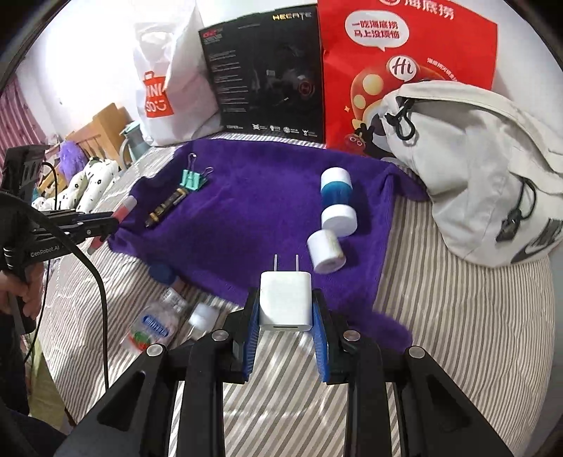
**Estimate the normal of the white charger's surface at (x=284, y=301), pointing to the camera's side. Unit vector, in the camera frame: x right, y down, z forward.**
x=-0.04, y=-0.53, z=-0.85

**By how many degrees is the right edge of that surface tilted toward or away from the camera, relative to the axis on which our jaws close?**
Toward by 1°.

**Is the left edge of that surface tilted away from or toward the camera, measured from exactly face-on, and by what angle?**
Away by 2°.

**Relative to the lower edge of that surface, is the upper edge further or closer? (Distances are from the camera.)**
Further.

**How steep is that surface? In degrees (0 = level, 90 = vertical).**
7°.

